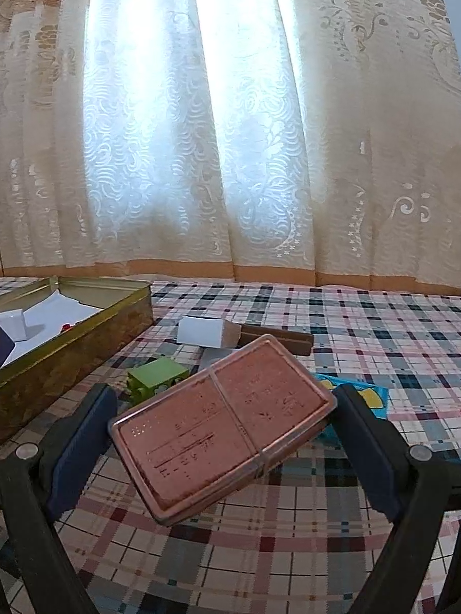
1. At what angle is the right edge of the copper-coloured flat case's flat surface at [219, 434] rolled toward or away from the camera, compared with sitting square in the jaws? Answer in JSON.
{"direction": "toward", "degrees": 2}
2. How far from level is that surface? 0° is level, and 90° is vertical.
25 deg
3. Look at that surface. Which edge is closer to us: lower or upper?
lower
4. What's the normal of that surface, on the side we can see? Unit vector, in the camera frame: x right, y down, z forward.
x=-0.02, y=-0.71, z=-0.71
